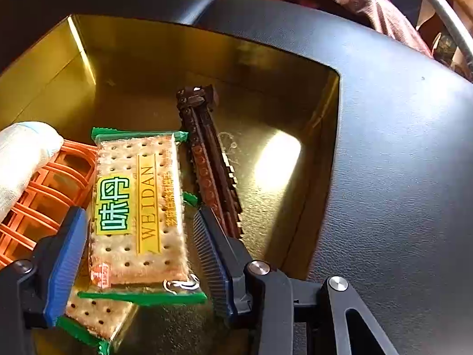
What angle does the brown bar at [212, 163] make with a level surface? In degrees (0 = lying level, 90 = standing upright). 6 degrees
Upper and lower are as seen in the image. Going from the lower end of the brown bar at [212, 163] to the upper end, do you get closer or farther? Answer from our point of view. farther
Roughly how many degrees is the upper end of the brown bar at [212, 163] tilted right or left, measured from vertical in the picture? 17 degrees left
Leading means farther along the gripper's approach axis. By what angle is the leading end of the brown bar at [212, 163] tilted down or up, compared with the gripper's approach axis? 43 degrees up
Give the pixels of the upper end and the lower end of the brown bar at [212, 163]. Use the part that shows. [187, 87] and [233, 240]
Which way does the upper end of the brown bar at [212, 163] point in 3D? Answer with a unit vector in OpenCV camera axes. (-0.30, -0.89, 0.33)
